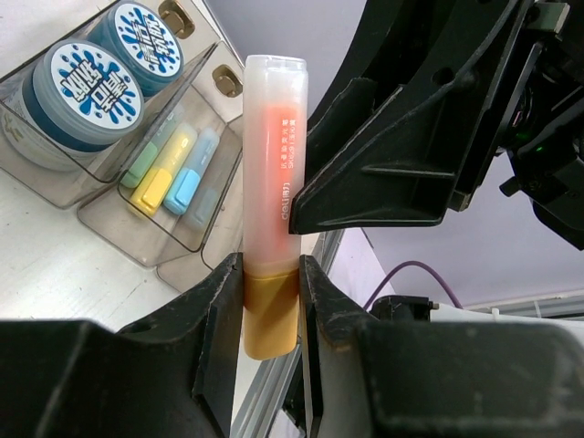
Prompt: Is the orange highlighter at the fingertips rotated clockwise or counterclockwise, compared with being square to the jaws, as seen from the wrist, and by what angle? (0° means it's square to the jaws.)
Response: Clockwise by 2 degrees.

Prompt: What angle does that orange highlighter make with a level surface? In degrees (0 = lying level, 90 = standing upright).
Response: 25 degrees.

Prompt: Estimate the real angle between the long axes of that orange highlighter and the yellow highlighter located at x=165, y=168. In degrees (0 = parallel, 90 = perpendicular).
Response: 58 degrees.

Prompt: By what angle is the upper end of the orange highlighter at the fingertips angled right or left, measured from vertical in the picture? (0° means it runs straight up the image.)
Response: Right by 1 degree.

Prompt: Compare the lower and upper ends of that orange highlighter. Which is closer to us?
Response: Upper.

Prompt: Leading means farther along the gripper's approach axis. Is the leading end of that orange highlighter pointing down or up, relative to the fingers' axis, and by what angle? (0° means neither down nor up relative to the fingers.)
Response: Up by 53 degrees.

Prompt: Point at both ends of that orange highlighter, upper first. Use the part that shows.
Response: x=277, y=56 and x=269, y=359

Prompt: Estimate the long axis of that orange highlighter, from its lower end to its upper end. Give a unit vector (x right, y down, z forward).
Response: x=0.04, y=-0.97, z=-0.23

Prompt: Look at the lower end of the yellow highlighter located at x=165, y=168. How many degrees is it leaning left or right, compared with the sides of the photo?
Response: Left by 30 degrees.

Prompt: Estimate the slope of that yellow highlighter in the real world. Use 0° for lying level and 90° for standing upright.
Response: 4 degrees.

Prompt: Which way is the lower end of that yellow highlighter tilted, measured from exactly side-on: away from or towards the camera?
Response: Towards.

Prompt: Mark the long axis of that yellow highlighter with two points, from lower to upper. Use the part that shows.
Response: x=140, y=211 and x=190, y=125

